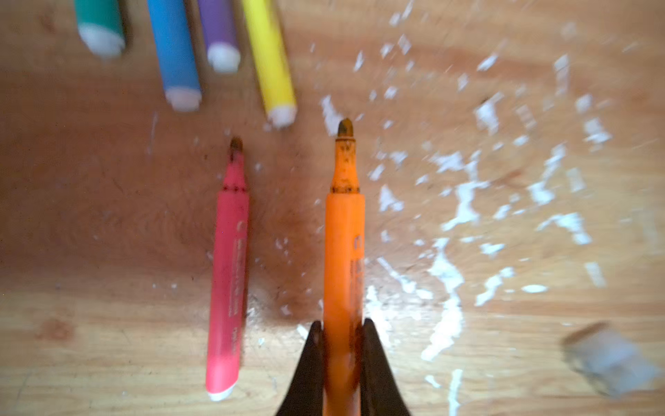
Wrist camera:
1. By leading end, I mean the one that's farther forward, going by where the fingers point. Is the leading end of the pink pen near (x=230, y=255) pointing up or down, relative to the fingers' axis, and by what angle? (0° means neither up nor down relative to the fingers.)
64 degrees up
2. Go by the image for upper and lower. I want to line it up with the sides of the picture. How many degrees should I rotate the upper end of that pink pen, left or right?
turn it 3 degrees left
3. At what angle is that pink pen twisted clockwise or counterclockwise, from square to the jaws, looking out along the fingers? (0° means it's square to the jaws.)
5 degrees clockwise
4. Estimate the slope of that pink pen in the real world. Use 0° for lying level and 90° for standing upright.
1 degree
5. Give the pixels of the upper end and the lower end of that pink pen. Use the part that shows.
(x=236, y=137) and (x=221, y=400)
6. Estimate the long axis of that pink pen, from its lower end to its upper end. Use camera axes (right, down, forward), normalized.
(0.07, -1.00, -0.05)
